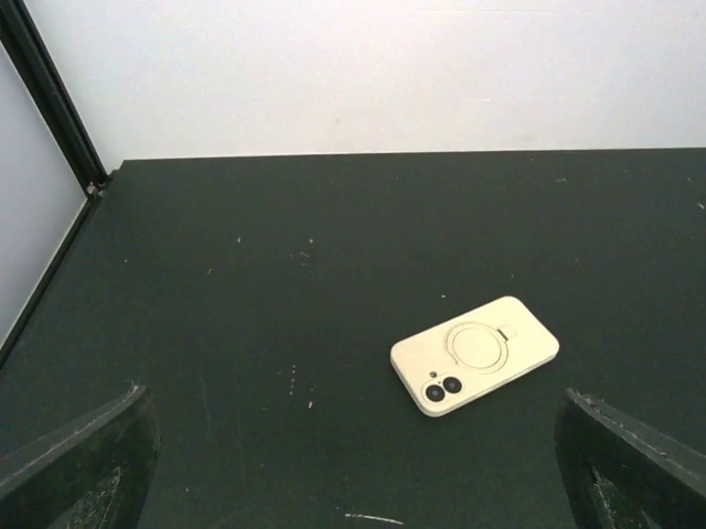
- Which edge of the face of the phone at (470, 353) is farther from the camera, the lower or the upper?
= Upper
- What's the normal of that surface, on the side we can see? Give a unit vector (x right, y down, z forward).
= x=0.02, y=-0.67, z=-0.74
